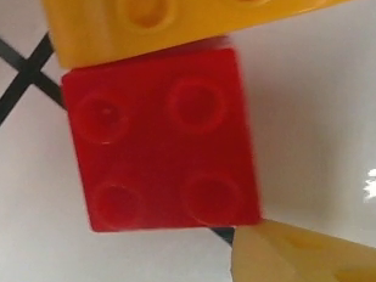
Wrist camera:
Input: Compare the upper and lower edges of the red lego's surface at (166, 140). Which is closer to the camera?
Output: Upper
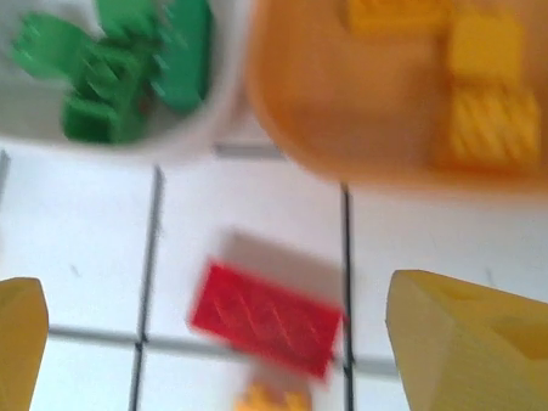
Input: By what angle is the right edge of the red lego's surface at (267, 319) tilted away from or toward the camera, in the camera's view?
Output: 6° toward
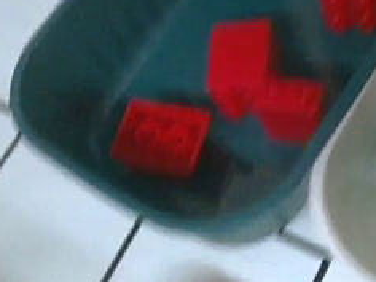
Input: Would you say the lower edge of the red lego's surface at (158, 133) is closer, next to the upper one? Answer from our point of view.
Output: Yes
